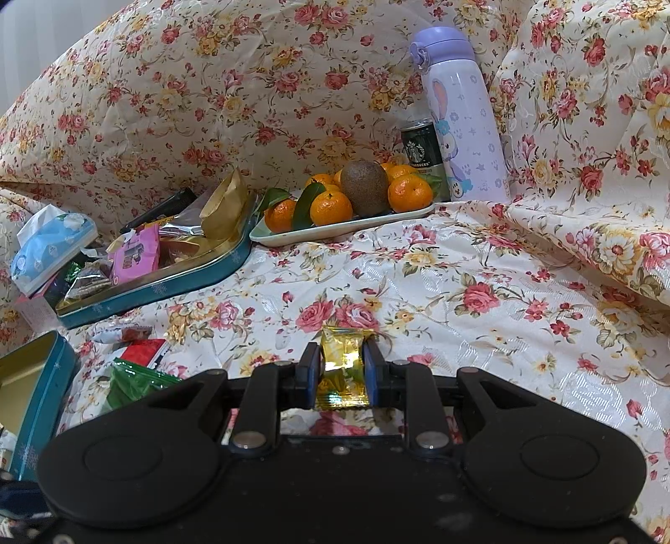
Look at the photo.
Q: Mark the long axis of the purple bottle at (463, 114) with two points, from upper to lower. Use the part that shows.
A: (433, 26) and (483, 206)
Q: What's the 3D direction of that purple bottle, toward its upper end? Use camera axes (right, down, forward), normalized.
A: [-0.26, -0.92, -0.28]
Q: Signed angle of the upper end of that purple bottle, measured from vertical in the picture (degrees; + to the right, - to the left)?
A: -15
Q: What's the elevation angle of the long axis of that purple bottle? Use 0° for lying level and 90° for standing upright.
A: 73 degrees.
